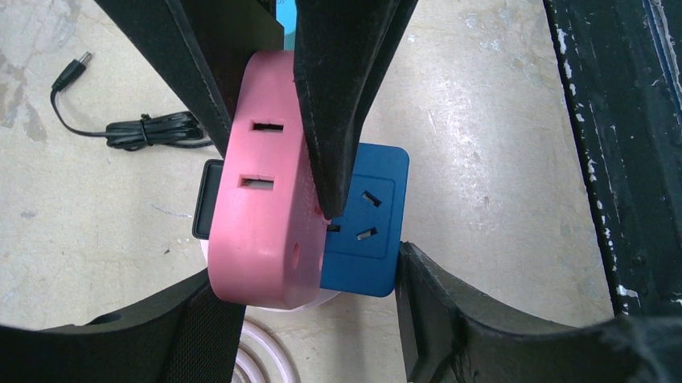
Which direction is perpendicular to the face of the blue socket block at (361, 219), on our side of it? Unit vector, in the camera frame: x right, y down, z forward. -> x=-0.06, y=-0.17, z=-0.98
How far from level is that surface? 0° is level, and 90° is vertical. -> 2 deg.
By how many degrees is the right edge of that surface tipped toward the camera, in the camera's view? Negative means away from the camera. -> 0
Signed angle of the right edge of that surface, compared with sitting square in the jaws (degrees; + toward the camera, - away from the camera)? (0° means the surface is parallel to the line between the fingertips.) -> 4
